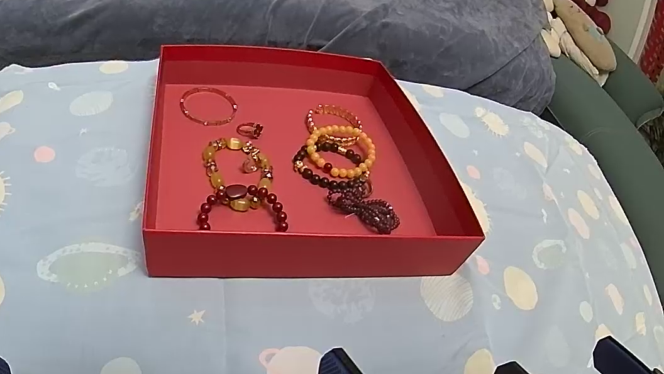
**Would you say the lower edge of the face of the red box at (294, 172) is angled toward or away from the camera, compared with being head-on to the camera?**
Toward the camera.

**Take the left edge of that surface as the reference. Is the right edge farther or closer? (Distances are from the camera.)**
Farther.

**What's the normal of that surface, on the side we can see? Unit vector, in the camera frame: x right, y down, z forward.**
(0.29, -0.68, -0.67)

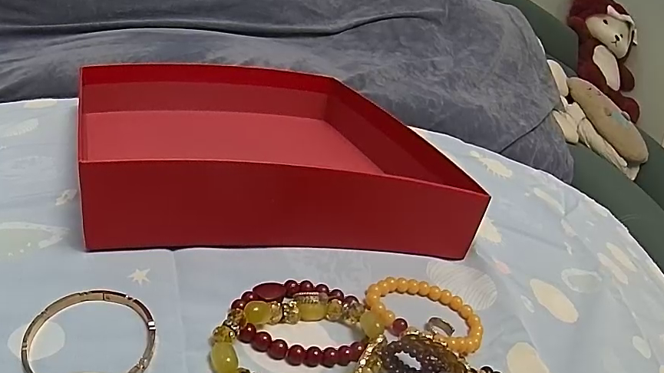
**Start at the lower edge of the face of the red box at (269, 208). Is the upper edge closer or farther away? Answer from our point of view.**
Closer.

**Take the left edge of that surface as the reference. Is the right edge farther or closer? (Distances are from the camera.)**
Farther.

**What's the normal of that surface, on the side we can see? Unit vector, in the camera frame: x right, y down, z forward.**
(0.34, 0.44, -0.83)

